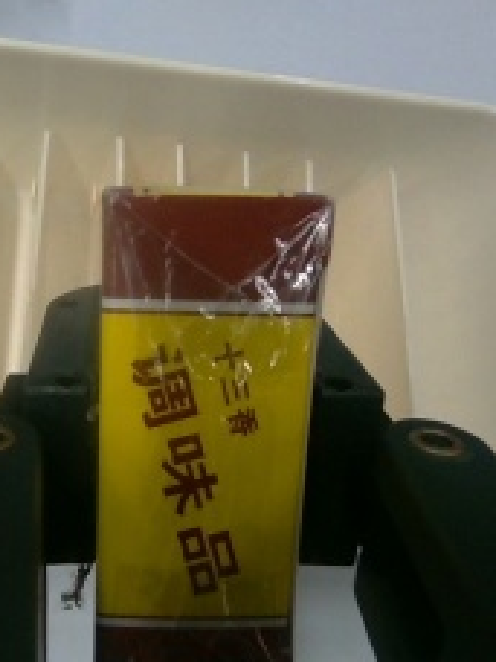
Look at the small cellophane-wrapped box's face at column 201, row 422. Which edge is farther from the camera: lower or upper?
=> the lower edge
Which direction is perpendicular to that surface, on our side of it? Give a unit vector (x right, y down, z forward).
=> (0.18, 0.12, -0.98)
